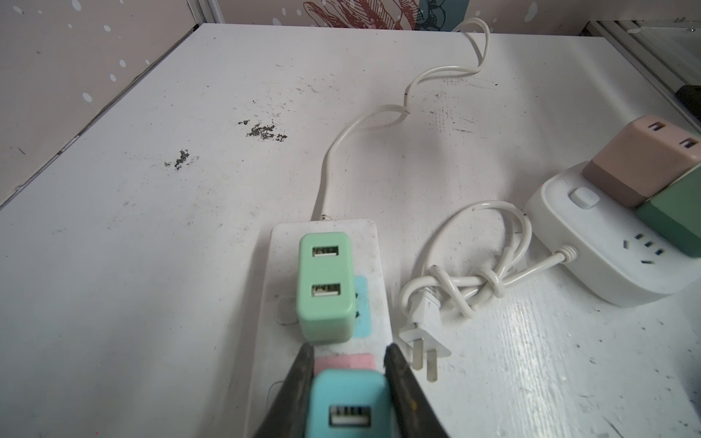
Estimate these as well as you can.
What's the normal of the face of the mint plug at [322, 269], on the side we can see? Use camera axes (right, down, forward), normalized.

[-0.01, -0.58, -0.81]

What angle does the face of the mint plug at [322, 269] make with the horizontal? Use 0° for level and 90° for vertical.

2°

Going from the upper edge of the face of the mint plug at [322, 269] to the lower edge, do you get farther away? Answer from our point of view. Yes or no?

No

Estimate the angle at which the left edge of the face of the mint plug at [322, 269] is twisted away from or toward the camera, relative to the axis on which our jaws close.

1° away

